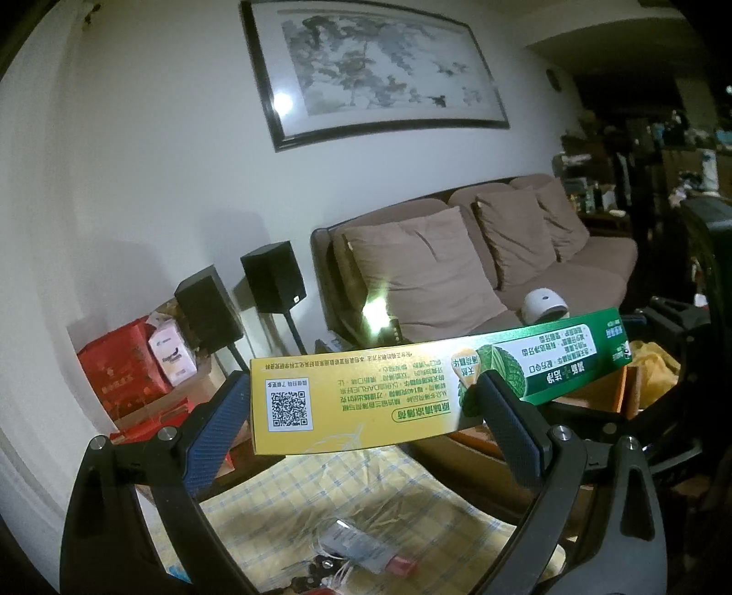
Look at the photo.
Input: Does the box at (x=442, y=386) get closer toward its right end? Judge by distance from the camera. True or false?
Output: false
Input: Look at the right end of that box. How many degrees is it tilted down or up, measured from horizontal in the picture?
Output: 12° up
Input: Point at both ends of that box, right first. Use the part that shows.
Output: (x=625, y=329) and (x=249, y=409)
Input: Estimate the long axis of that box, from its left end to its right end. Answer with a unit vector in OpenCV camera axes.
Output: (0.99, -0.10, 0.14)
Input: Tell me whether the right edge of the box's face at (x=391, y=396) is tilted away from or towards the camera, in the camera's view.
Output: away
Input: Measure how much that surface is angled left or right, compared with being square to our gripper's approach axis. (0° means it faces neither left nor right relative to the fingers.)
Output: 5° right
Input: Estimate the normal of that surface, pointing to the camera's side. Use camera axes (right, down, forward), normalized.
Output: (0.09, -0.45, -0.89)
